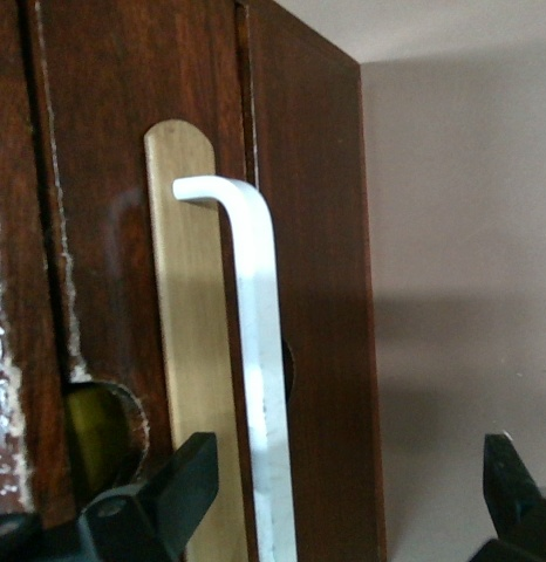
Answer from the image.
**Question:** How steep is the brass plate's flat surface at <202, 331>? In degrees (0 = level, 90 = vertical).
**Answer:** 85°.

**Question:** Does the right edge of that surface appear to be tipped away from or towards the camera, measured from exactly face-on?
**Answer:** Away.

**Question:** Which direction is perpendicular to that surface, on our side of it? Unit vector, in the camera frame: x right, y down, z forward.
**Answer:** [0.71, -0.08, -0.70]

